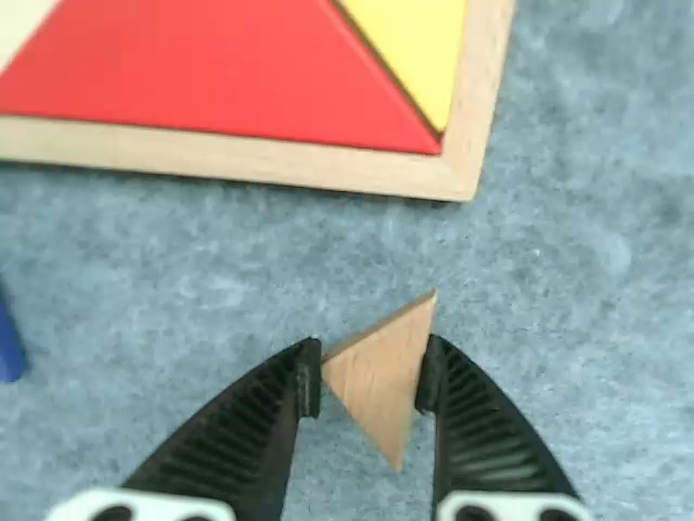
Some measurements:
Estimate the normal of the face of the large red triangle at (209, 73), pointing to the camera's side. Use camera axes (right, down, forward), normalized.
(-0.01, 0.45, -0.89)
